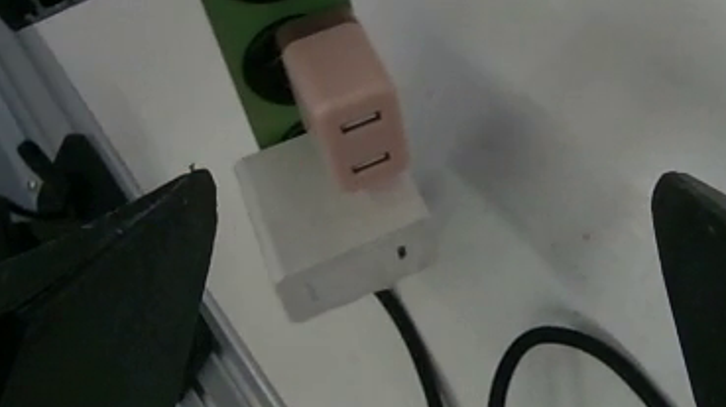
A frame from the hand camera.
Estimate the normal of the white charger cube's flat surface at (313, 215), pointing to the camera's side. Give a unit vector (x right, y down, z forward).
(-0.16, -0.41, -0.90)
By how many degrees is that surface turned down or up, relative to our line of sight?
24° up
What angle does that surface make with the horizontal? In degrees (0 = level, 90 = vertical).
40°
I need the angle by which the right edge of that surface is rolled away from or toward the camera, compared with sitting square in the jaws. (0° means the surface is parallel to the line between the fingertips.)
4° toward
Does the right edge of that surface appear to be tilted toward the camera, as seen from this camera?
Yes
